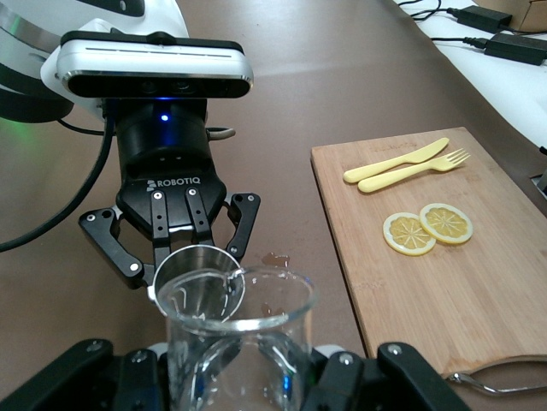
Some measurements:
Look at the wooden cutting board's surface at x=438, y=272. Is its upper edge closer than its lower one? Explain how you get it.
Normal (right, down, forward): [-0.09, -0.67, -0.73]
Result: No

